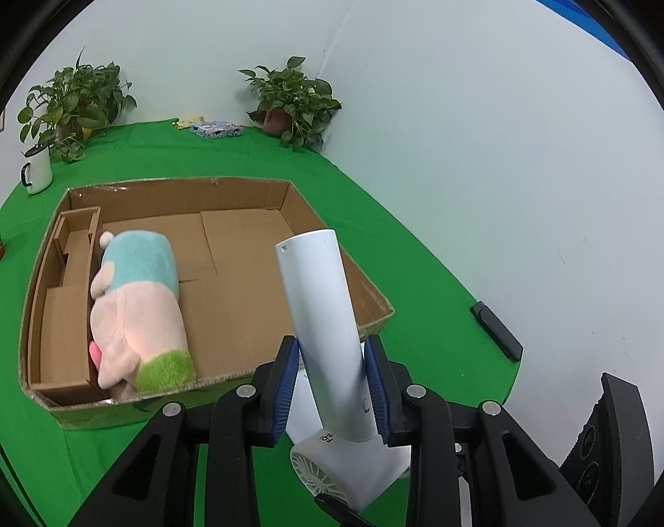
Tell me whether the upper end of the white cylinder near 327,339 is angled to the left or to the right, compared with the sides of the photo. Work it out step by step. Ends: upper 302,233; lower 355,443
Result: left
